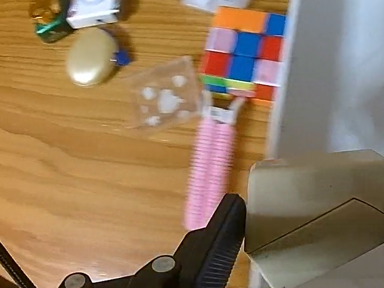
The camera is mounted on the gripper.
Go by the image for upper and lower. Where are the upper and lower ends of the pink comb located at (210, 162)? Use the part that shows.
(225, 93) and (199, 231)

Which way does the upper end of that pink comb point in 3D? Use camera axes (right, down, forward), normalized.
[0.21, -0.98, 0.04]

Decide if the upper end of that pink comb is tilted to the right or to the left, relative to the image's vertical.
Right

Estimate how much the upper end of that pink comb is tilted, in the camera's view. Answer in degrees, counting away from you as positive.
0

